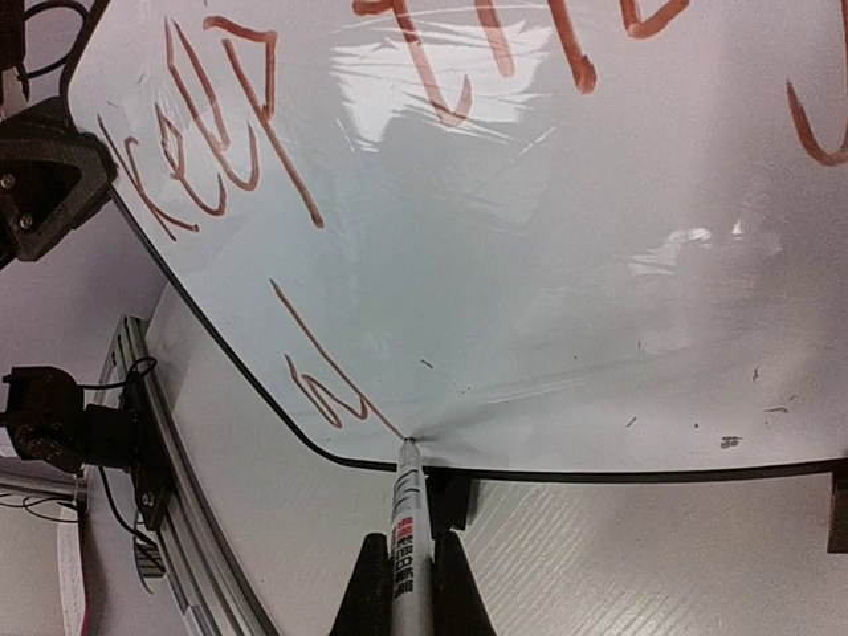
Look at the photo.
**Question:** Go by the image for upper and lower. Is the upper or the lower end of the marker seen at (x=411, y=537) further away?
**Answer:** the upper end

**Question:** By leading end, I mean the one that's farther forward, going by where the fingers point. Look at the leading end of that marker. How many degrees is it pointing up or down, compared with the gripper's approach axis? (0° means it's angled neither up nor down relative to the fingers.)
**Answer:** down by 23°

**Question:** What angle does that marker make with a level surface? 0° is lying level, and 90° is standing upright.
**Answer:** 44°

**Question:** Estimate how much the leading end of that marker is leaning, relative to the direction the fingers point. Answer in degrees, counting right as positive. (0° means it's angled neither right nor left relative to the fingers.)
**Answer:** -2

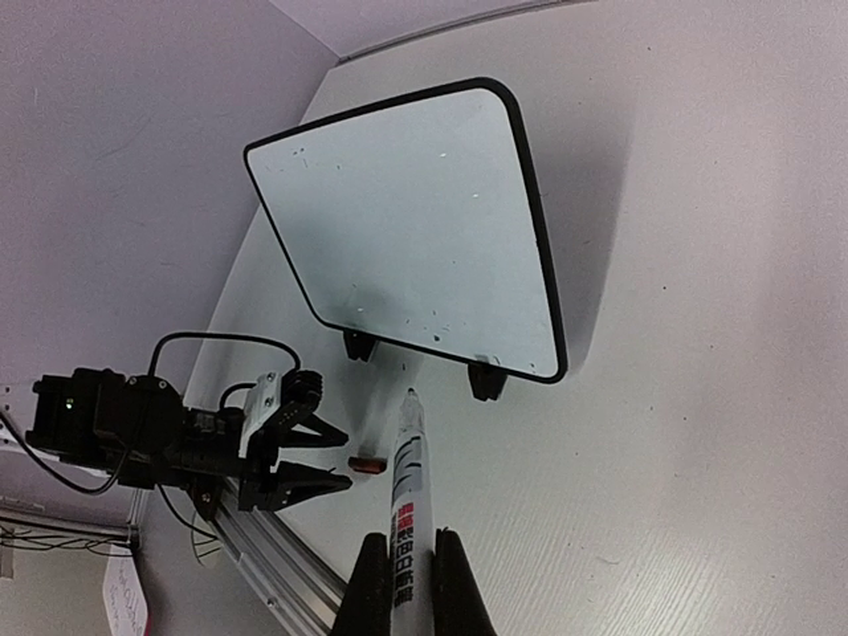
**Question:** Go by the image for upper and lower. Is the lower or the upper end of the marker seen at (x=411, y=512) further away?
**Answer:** the upper end

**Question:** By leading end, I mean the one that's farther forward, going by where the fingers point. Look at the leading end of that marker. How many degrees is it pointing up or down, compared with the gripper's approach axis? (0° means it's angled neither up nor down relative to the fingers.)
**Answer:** down by 8°

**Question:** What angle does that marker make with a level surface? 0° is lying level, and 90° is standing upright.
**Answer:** 36°

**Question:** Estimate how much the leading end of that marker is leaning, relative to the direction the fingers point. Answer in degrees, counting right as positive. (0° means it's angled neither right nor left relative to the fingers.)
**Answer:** 0

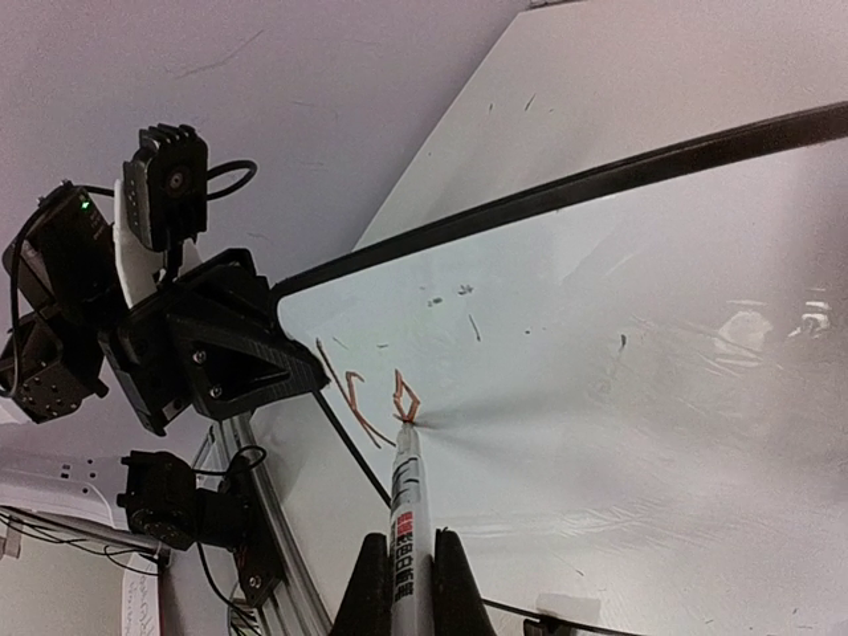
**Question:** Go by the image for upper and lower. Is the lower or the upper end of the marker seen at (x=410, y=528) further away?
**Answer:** the upper end

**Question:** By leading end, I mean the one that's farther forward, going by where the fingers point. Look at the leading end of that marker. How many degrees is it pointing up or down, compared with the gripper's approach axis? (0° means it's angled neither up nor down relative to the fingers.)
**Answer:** down by 16°

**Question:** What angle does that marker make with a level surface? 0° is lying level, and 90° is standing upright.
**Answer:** 30°

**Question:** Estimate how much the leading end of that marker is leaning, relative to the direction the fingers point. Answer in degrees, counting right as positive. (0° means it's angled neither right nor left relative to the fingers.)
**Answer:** -1

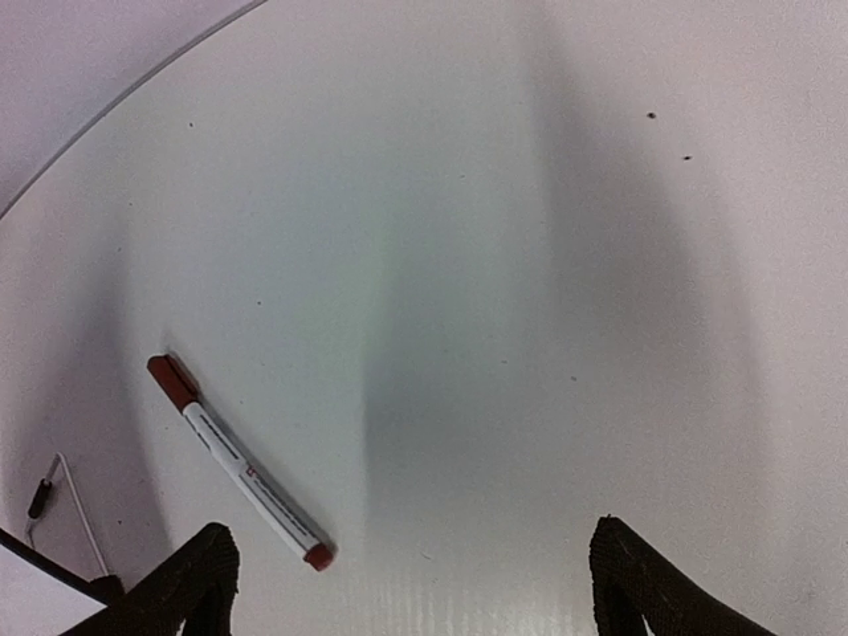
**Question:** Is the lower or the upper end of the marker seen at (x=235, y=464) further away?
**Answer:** the upper end

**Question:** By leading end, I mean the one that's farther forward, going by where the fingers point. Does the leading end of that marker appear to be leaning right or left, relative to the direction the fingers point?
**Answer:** left

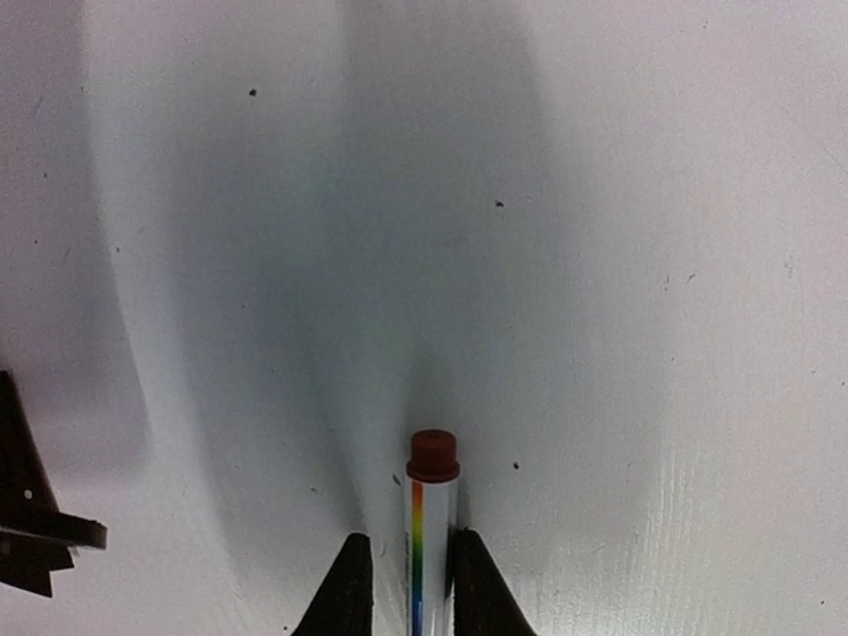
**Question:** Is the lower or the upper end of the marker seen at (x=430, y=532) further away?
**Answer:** the lower end

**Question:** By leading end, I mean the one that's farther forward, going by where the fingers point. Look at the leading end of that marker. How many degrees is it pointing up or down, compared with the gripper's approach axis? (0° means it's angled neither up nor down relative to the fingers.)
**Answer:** up by 72°

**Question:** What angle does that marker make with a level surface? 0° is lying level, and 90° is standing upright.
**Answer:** 0°

